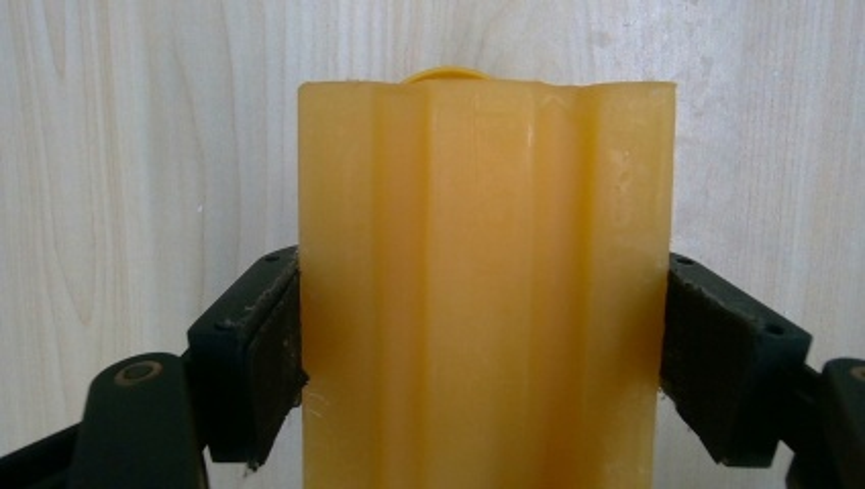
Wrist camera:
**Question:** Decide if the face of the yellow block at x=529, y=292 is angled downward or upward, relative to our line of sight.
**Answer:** Down.

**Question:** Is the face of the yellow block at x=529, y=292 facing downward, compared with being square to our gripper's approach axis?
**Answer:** No.

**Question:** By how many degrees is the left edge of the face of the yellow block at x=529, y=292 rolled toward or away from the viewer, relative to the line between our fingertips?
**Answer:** 4° toward.

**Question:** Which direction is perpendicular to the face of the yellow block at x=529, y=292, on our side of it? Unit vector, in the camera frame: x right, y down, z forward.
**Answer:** (0.06, 0.14, -0.99)

